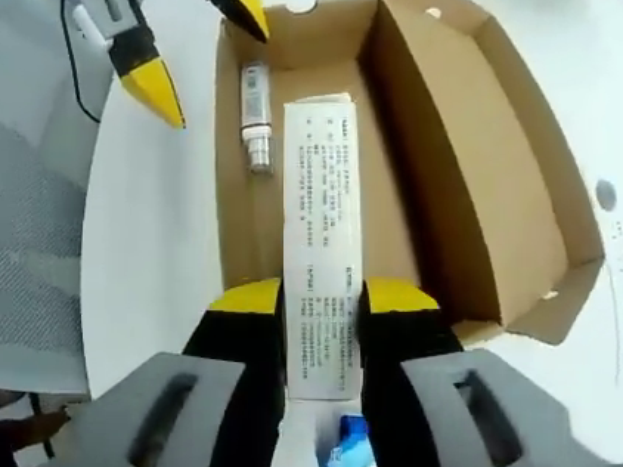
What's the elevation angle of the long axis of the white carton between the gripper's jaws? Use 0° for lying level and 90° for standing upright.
9°
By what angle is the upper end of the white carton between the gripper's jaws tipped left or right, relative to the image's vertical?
0°
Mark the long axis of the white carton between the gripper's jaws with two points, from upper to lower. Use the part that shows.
(x=320, y=95) and (x=322, y=400)
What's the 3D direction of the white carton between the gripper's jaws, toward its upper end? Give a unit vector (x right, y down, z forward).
x=0.00, y=-1.00, z=0.04
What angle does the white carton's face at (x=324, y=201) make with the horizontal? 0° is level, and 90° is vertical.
11°
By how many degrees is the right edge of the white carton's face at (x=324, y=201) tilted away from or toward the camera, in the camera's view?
Toward by 4°
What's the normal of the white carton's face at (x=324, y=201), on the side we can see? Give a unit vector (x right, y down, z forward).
x=-0.10, y=-0.01, z=-0.99
